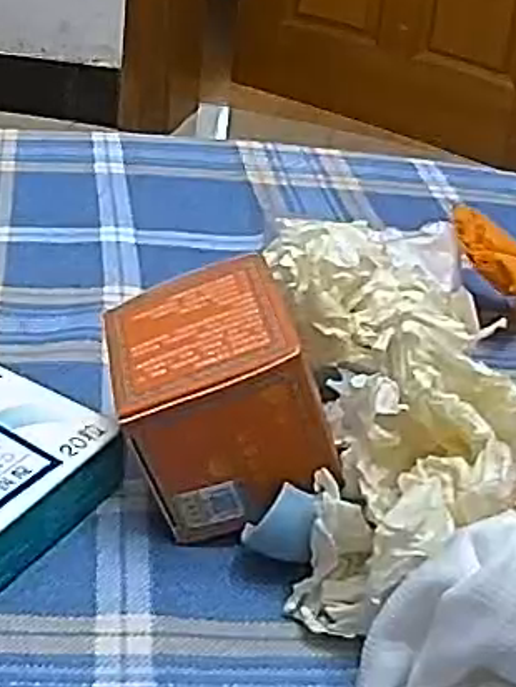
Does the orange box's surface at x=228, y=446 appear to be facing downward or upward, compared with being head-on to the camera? down
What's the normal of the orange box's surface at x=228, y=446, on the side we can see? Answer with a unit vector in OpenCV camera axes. x=0.13, y=0.51, z=-0.85
